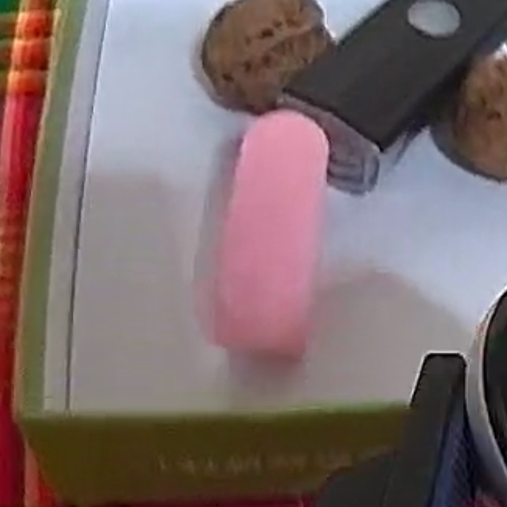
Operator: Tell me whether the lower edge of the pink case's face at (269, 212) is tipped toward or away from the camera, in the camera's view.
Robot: Toward
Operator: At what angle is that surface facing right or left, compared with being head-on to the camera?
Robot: Right by 2°
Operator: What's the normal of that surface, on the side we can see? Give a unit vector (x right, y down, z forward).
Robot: (0.01, -0.49, -0.87)
